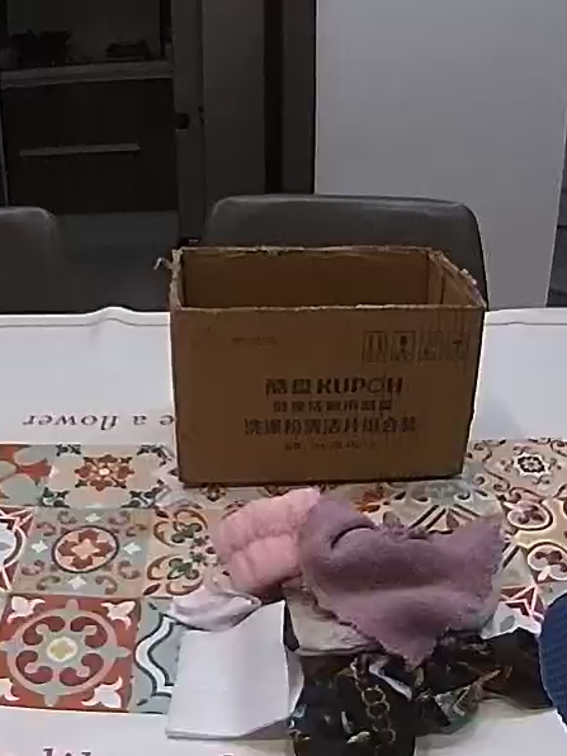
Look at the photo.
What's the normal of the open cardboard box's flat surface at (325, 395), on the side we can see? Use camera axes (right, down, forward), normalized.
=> [0.08, 0.47, -0.88]
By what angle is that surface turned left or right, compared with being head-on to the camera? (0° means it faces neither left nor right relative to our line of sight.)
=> 8 degrees right.
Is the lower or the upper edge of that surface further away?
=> Lower.
